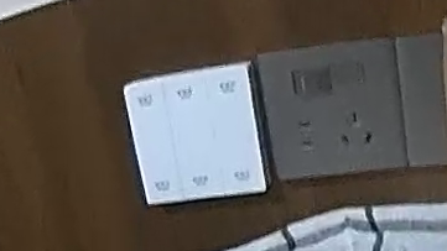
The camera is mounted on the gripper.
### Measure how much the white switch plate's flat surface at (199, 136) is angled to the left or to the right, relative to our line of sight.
20 degrees left

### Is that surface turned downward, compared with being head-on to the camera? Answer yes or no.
yes

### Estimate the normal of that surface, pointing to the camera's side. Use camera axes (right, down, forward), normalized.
x=-0.31, y=0.24, z=-0.92

